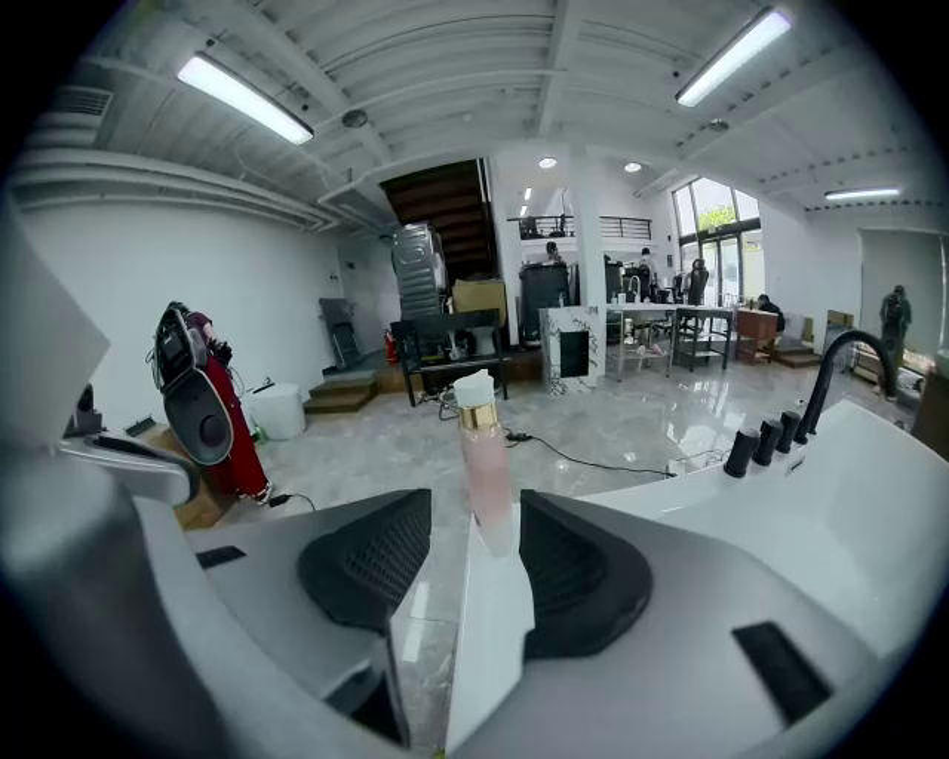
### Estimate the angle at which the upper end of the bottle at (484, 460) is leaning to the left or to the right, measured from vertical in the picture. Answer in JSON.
{"direction": "left", "degrees": 9}

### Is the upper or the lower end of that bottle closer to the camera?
Upper

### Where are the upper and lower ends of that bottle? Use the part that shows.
(470, 371) and (500, 555)

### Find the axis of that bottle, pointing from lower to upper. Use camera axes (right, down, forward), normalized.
(-0.15, -0.97, -0.17)

